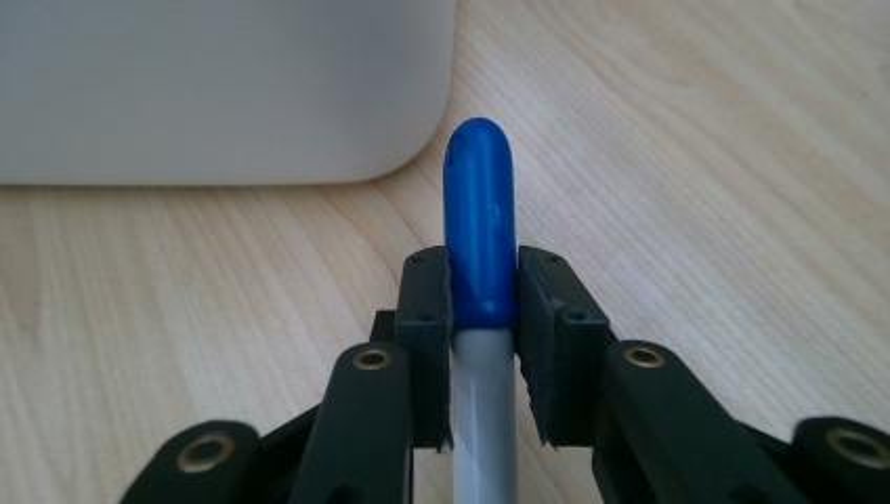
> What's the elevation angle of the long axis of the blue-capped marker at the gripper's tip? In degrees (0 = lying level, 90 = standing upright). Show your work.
Ends: upper (x=480, y=118); lower (x=483, y=328)
Axis, lower to upper (right, down, forward): [0.00, -0.99, 0.17]
Up: [-0.06, -0.36, -0.93]
Result: 12 degrees
